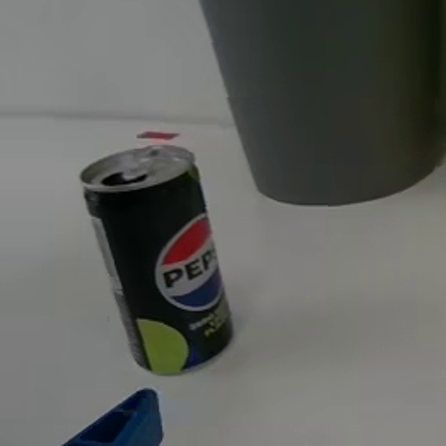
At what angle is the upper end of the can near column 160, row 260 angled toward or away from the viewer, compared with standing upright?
away by 2 degrees
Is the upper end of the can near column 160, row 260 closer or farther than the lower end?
closer
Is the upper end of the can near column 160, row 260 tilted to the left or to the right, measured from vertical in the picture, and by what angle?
left by 16 degrees
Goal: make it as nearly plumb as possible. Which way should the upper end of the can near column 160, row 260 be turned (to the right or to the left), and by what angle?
turn it right by 1 degree
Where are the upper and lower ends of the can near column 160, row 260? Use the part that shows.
column 129, row 150 and column 191, row 369
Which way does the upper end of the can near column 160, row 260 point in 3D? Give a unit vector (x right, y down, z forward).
[-0.21, -0.90, -0.37]
